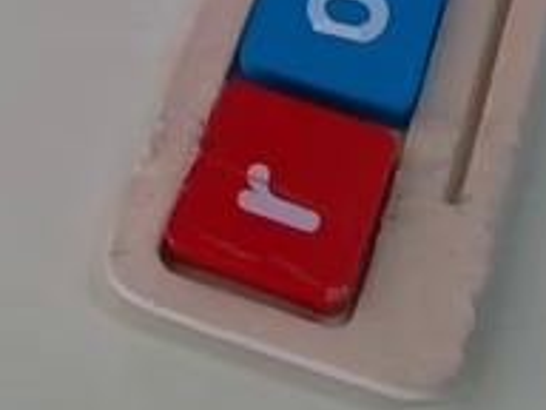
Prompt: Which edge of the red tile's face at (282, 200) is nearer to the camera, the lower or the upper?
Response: Lower

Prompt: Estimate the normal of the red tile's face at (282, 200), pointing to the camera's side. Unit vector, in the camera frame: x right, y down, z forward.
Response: (0.04, -0.34, -0.94)

